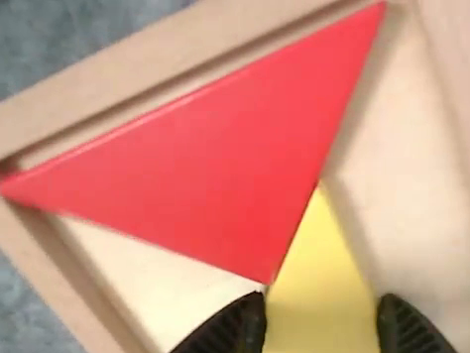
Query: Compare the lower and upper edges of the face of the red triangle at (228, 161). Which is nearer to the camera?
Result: upper
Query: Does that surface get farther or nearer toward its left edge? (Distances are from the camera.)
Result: farther
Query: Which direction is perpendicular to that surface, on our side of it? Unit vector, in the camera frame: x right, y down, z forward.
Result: (-0.17, 0.36, -0.92)
